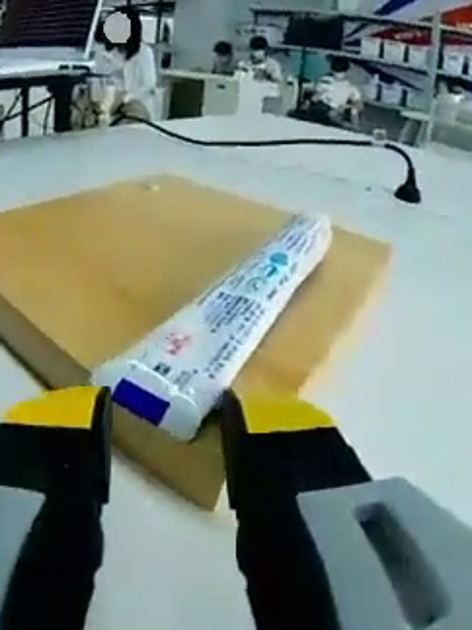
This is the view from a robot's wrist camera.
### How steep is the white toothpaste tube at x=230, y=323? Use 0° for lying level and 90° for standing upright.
2 degrees

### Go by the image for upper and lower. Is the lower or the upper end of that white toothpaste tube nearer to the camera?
lower

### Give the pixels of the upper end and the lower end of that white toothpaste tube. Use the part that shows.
x=325, y=218 and x=127, y=420

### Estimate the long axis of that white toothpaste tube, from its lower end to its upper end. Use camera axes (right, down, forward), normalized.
[0.46, -0.47, 0.76]

